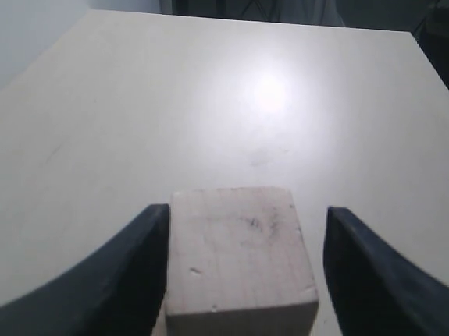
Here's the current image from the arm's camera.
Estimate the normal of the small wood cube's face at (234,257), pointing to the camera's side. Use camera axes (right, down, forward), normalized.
(-0.03, -0.73, -0.69)

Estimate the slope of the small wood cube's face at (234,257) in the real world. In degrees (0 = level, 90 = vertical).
2°

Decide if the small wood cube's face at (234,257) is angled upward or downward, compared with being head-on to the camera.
Upward

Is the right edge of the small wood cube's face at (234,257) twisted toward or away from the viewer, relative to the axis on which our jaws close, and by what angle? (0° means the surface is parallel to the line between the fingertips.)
1° away from the viewer

